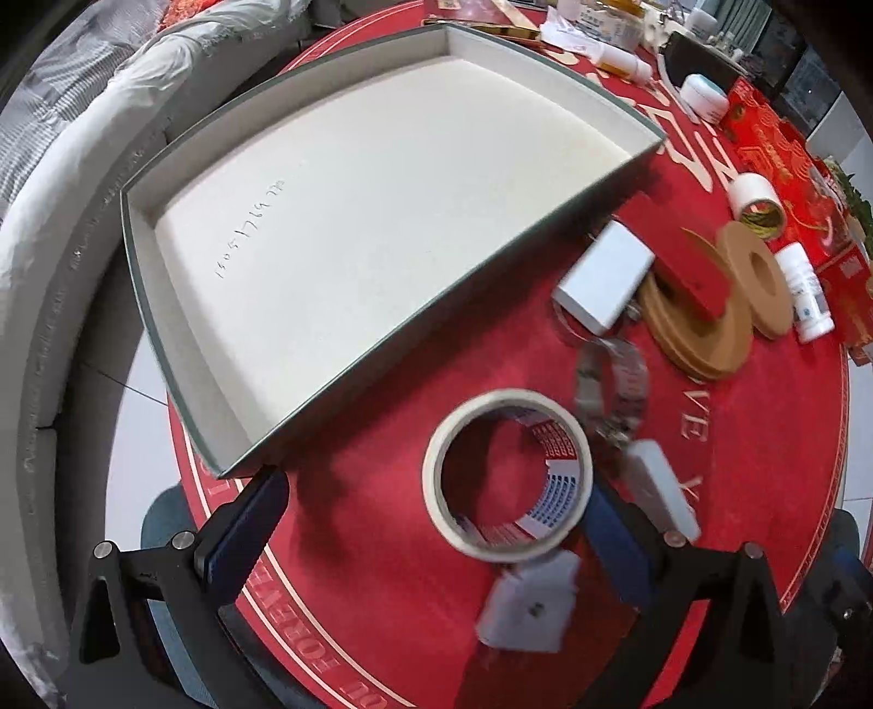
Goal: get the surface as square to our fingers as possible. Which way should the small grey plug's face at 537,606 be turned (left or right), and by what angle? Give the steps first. Normal (right, down, forward): (0.05, -0.39, -0.92)
Fingers: (-0.04, -0.21, 0.98)
Result: Turn it 1 degree left.
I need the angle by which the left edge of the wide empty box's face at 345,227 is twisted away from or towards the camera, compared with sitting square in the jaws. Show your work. Normal (right, down, forward): (0.02, -0.29, -0.96)
Line between the fingertips: (1.00, 0.01, 0.04)
Result: 1 degree away.
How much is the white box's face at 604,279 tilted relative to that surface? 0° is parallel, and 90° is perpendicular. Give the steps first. Normal (right, down, forward): (0.00, -0.25, -0.97)
Other normal: (0.02, -0.29, -0.96)
Result: 2 degrees.
